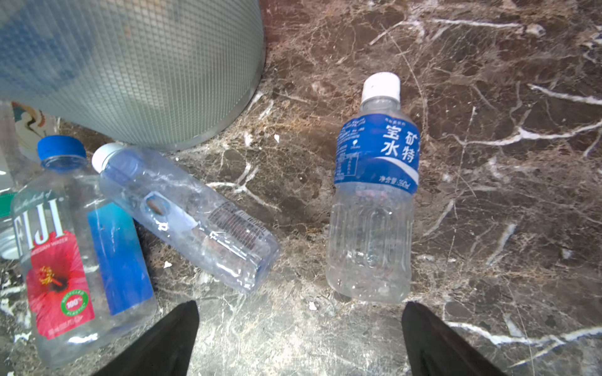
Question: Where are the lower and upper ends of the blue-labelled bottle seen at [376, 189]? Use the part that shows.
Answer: [366, 302] and [386, 71]

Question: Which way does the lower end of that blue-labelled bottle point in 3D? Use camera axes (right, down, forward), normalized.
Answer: (-0.13, 0.98, -0.15)

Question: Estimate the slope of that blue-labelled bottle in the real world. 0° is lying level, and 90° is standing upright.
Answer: 0°

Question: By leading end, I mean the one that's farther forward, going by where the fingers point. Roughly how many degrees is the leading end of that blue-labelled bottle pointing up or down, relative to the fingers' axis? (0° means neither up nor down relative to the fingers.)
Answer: 56° up

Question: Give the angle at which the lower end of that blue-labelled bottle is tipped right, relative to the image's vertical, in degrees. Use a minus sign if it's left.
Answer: -5

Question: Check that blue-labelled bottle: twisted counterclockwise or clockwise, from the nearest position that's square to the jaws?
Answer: clockwise

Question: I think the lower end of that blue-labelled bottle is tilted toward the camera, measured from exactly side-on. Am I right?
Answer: yep

